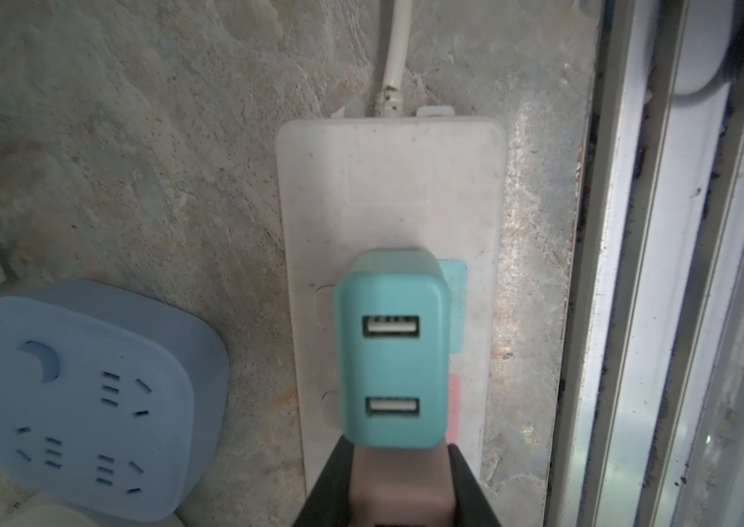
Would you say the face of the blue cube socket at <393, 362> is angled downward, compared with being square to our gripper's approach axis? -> Nope
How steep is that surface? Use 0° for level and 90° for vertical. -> 2 degrees
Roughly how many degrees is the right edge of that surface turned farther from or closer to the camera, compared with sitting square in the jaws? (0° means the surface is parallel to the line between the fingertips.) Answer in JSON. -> {"direction": "closer", "degrees": 4}
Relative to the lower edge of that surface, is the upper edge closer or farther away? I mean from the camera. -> Closer
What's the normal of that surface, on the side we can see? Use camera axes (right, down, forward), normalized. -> x=-0.12, y=0.17, z=-0.98
